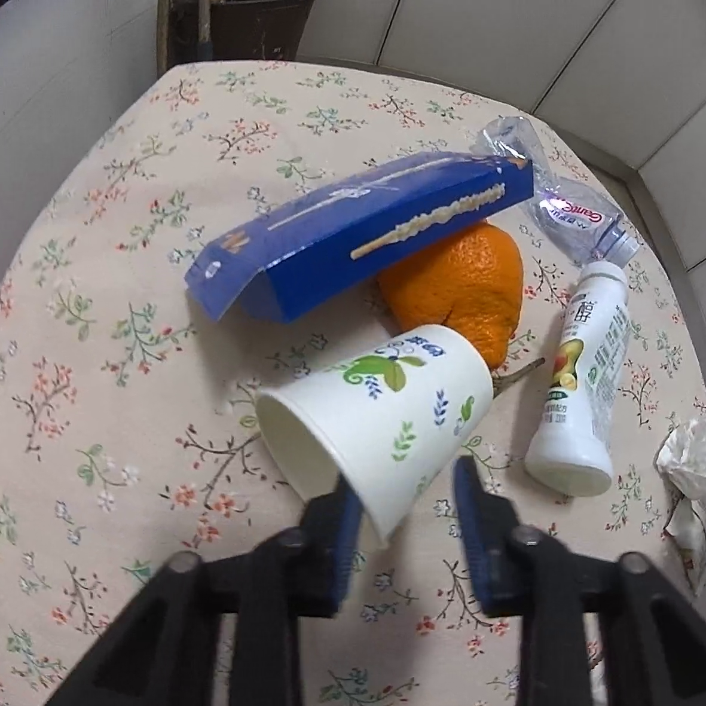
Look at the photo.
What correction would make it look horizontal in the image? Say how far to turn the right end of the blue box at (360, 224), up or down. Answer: turn it down by 23°
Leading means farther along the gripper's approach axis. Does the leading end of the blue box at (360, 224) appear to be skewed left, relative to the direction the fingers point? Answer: no
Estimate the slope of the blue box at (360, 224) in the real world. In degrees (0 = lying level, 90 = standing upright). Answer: 4°
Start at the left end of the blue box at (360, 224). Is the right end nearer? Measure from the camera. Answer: no
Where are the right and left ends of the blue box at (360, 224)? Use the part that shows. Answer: (532, 166) and (198, 307)
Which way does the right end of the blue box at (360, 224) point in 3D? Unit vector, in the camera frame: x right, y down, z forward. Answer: x=0.82, y=-0.50, z=0.27
